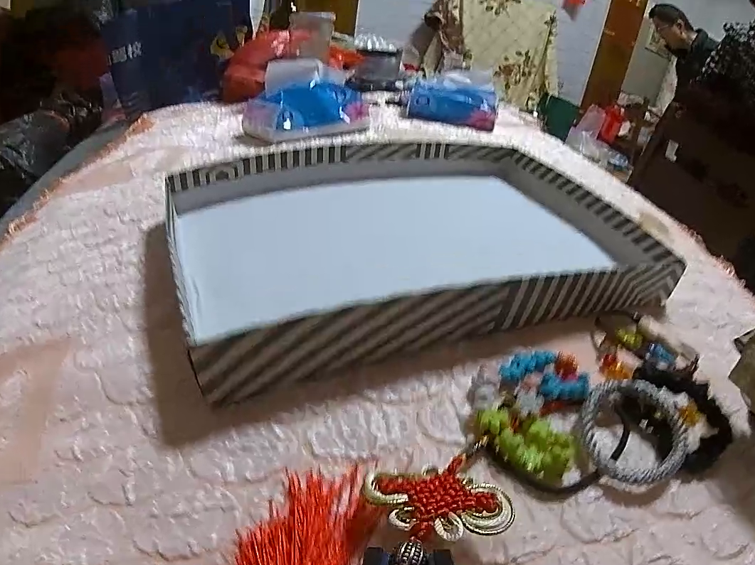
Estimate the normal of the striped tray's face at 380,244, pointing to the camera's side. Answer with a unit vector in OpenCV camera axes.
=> (0.09, -0.82, -0.57)
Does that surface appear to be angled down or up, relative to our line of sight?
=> Up.
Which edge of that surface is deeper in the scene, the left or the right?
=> Right.
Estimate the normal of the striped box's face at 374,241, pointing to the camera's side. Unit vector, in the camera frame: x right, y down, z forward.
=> (0.09, -0.82, -0.57)
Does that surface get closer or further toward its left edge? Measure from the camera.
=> Closer.
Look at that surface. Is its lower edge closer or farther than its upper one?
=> Closer.
